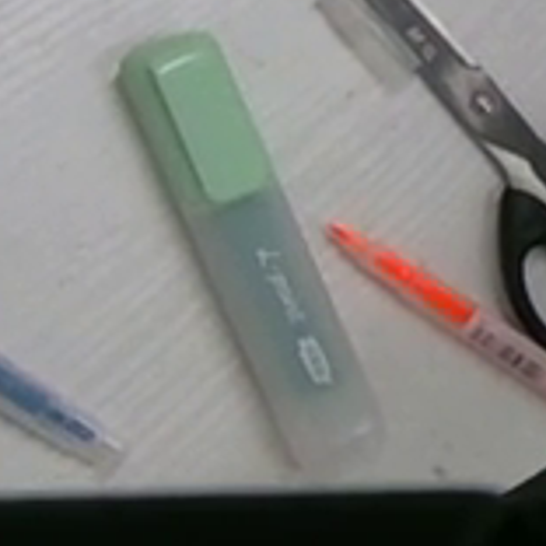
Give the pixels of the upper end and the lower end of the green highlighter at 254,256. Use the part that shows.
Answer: 157,39 and 349,467
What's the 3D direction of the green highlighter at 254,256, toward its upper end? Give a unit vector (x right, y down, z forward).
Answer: [-0.39, -0.92, -0.06]
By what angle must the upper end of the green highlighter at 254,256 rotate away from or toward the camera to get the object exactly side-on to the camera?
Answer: Turn it 3 deg away from the camera.
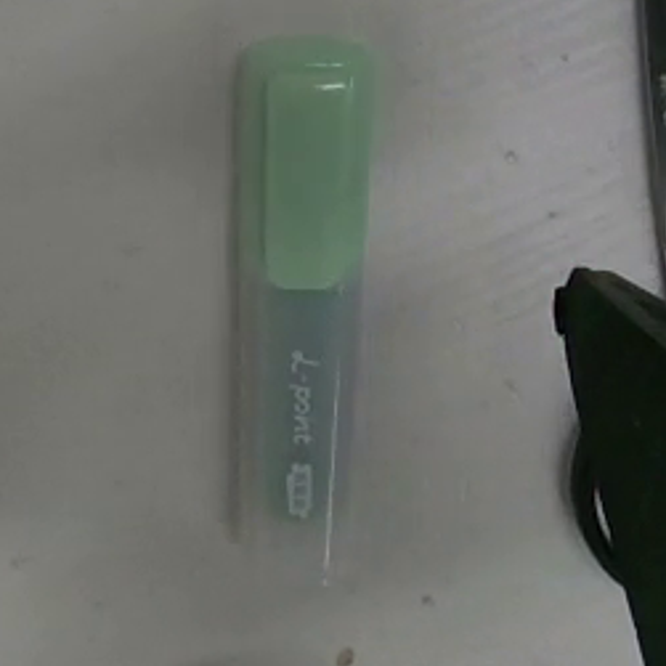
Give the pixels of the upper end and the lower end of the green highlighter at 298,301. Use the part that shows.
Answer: 309,39 and 285,578
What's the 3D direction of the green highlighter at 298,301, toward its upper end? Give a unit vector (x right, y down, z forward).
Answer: [0.05, -0.83, -0.56]
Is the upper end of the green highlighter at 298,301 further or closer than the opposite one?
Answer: Closer.
